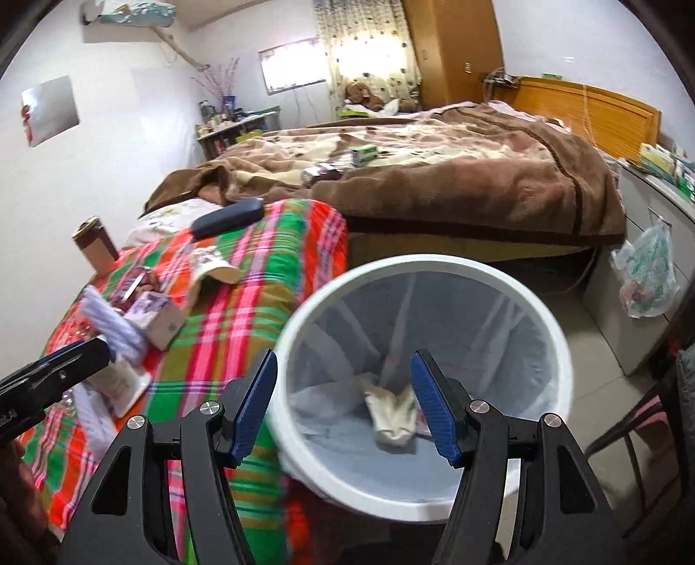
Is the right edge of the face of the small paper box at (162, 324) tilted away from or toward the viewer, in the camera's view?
away from the viewer

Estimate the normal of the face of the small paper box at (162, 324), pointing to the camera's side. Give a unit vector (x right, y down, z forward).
[0.91, 0.06, -0.42]

